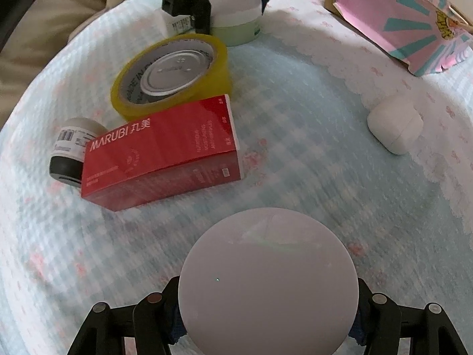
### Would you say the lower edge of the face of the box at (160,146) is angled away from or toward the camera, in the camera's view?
toward

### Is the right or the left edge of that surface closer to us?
right

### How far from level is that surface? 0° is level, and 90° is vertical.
3°

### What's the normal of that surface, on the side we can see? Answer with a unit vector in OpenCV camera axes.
[-0.09, -0.35, -0.93]

